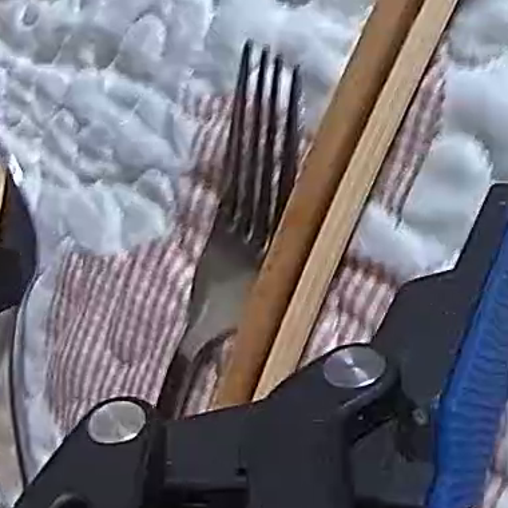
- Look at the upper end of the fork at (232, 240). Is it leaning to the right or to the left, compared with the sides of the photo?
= to the right
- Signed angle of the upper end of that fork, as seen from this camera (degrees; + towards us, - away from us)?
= 9
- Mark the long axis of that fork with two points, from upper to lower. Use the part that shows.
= (293, 58) and (184, 425)
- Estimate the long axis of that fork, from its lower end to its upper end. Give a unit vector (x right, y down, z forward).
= x=0.31, y=-0.94, z=-0.16
